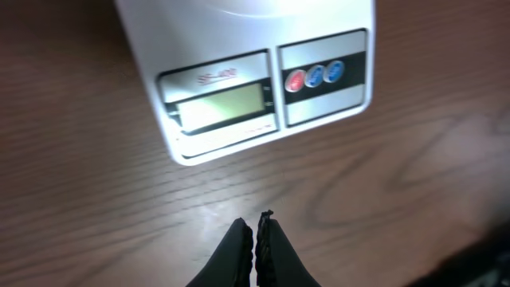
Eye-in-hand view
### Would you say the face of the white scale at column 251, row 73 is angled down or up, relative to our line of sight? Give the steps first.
Normal (right, down, forward): [0.33, 0.39, -0.86]
Result: Down

